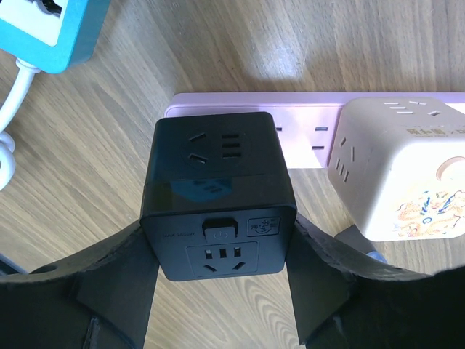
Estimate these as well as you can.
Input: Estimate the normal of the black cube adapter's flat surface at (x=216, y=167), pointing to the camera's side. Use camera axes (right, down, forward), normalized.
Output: (-0.03, -0.65, -0.75)
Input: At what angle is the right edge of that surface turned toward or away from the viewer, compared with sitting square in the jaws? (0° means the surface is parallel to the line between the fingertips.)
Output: 1° toward
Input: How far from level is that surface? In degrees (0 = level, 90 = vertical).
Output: 75°
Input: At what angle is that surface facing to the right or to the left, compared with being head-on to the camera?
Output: 6° left
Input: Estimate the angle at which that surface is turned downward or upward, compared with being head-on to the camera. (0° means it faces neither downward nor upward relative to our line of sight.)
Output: 42° up
